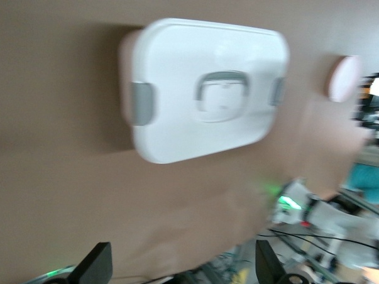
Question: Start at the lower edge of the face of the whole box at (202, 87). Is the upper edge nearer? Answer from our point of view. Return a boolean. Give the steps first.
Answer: Normal (right, down, forward): (0.54, 0.38, -0.75)
Result: true

